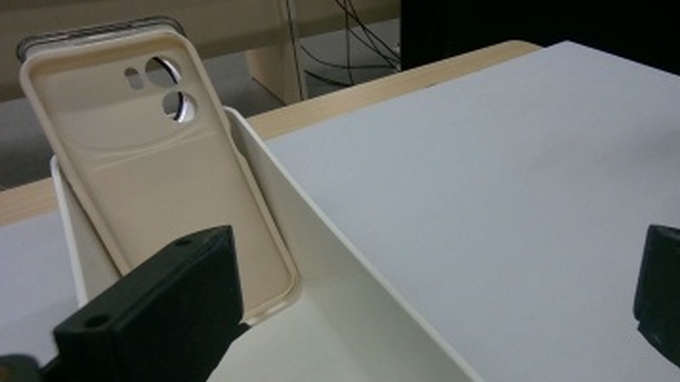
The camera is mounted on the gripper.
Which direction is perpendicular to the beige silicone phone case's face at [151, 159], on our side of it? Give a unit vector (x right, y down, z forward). (0.34, -0.11, -0.93)
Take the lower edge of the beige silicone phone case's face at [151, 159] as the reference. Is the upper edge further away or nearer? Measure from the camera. Further away.
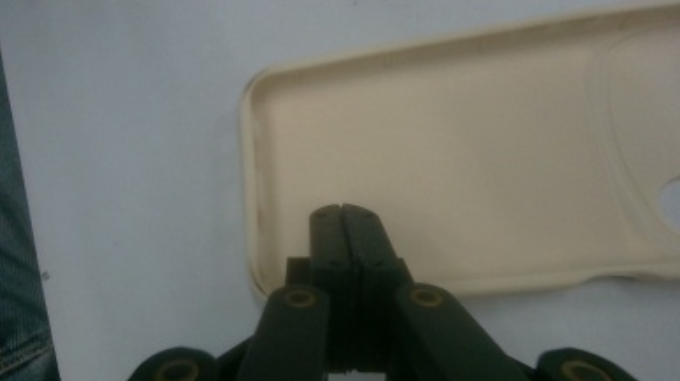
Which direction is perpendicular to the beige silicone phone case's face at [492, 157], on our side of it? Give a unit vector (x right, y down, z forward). (-0.06, -0.28, -0.96)
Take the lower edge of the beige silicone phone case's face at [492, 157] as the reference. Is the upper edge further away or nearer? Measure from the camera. Further away.
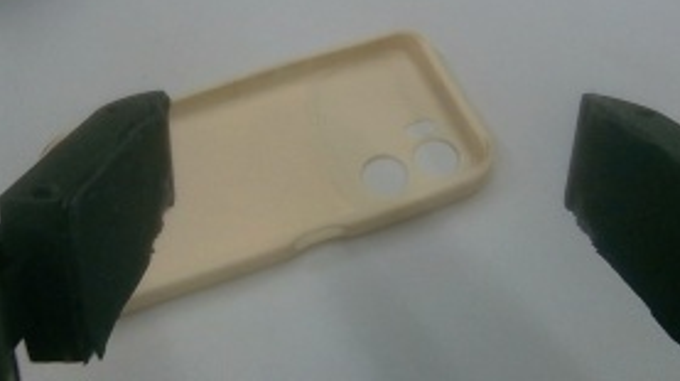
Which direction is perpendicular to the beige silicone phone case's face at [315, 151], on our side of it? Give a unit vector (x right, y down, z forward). (-0.10, -0.47, -0.88)
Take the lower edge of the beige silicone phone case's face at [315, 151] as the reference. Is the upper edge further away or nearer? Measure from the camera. Further away.
